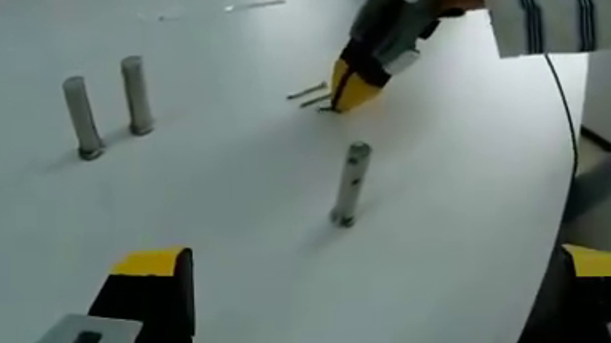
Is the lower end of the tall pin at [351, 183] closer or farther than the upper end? Farther.
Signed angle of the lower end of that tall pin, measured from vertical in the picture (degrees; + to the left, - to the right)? 15
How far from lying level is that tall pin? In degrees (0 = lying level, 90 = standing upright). 89 degrees.
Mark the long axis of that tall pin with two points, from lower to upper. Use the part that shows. [340, 225] and [361, 142]
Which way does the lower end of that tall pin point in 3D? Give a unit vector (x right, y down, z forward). [-0.10, 0.72, 0.69]
